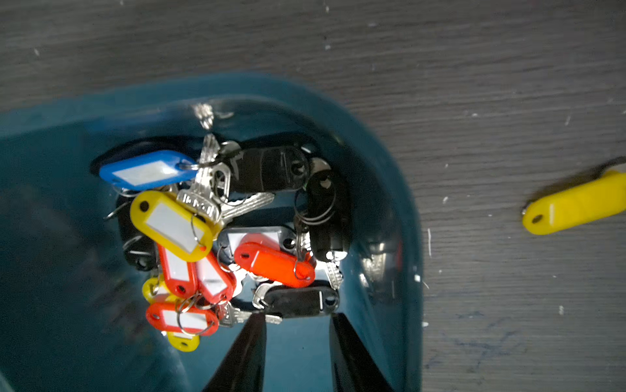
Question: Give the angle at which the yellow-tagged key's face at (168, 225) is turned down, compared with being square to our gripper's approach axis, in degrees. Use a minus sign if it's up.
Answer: -16

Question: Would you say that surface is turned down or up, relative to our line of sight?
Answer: Down

